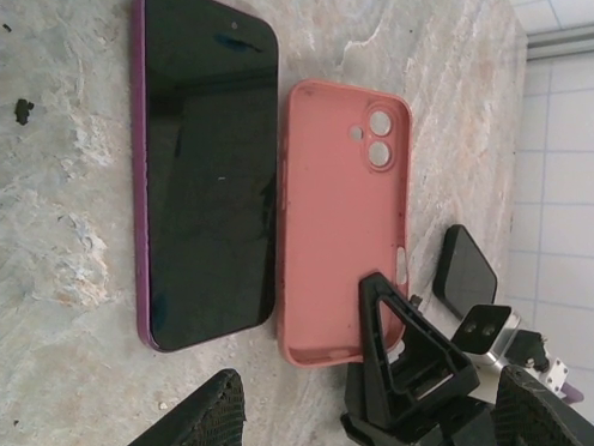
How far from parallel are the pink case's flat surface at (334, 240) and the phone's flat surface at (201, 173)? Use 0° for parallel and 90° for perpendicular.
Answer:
25 deg.
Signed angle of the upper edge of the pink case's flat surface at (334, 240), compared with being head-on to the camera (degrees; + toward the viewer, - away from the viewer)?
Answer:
4
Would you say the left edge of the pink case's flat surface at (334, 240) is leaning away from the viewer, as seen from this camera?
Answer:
Nope.
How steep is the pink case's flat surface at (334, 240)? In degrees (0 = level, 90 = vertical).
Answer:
26 deg.
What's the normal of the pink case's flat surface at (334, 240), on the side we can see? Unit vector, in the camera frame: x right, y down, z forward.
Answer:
[0.38, 0.03, -0.93]
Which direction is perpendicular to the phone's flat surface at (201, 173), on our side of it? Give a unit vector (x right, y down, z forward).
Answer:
[0.73, 0.06, -0.68]
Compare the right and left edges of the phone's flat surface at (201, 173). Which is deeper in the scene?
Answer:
Right.
